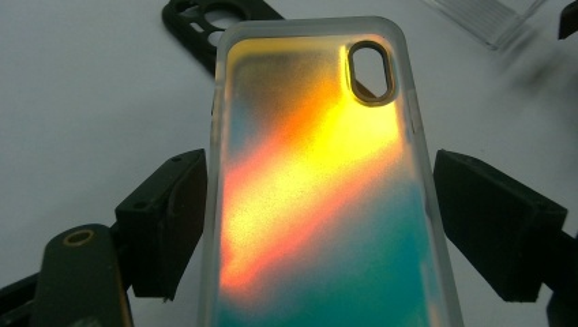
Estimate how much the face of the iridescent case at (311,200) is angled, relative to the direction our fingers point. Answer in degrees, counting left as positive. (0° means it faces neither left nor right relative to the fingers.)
3
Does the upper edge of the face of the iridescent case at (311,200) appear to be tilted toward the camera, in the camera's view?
no
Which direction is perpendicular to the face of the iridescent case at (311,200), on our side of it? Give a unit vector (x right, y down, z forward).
x=-0.04, y=-0.34, z=-0.94
